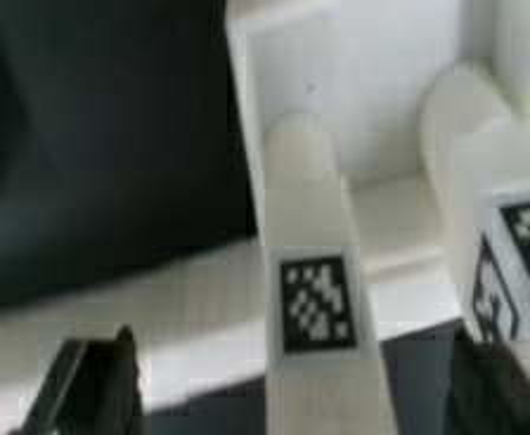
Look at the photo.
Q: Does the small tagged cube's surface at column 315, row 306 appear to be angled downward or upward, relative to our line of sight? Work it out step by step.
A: Normal (right, down, forward): (-0.11, -0.75, -0.65)
Result: Up.
